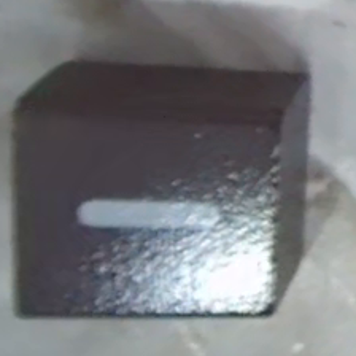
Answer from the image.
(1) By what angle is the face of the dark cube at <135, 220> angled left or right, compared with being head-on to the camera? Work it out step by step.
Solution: Normal (right, down, forward): [-0.29, 0.42, -0.86]
Result: 20 degrees left
